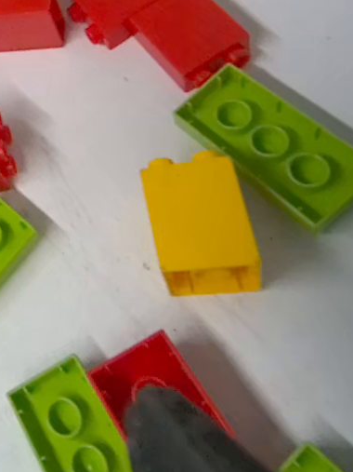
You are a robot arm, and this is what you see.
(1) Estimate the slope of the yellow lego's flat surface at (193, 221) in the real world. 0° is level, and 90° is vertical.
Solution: 1°
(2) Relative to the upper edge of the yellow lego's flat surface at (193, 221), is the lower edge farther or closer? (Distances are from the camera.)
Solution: Closer
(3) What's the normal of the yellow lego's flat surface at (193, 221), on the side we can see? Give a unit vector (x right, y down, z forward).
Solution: (-0.08, -0.33, -0.94)
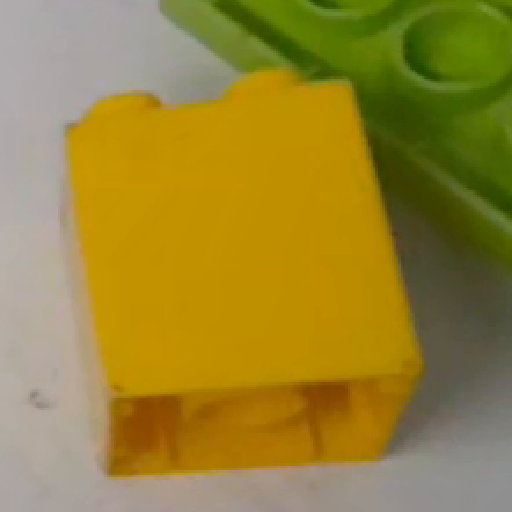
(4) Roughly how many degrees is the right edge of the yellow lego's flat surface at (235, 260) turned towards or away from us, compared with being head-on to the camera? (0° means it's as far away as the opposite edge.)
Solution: 4° away
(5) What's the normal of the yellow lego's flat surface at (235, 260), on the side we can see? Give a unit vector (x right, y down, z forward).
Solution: (0.06, -0.41, -0.91)
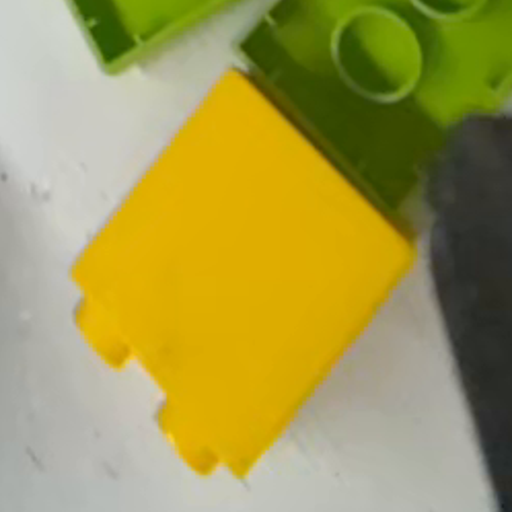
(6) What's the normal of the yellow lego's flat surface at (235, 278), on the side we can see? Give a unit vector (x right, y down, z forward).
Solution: (-0.10, 0.06, -0.99)
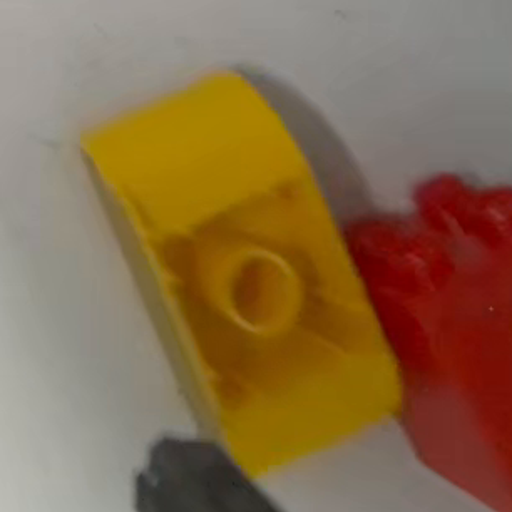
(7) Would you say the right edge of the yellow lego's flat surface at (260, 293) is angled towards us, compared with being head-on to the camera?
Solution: Nope
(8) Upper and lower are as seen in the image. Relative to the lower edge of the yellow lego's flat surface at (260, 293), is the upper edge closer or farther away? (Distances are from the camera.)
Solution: Closer
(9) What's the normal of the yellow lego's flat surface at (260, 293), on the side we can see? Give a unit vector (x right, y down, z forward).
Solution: (0.31, 0.13, -0.94)
